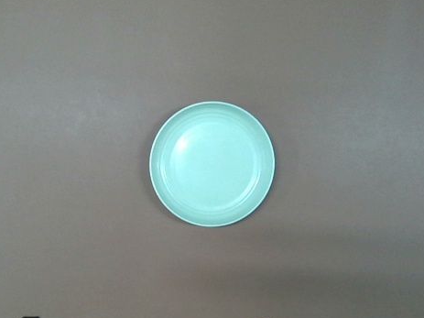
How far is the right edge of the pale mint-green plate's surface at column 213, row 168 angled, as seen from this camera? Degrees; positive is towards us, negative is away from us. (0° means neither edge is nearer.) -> -5
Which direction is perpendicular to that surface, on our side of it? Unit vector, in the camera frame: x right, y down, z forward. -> x=0.08, y=-0.02, z=-1.00
